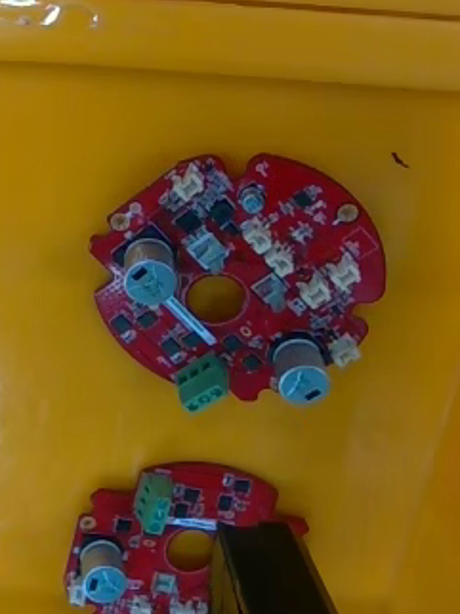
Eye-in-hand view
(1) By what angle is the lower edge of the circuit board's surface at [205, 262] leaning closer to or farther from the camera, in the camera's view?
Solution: Farther from the camera by 32°
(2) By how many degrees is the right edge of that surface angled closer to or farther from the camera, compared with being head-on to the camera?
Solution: Farther from the camera by 4°
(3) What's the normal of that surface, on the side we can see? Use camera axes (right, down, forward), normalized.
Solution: (0.08, 0.58, -0.81)
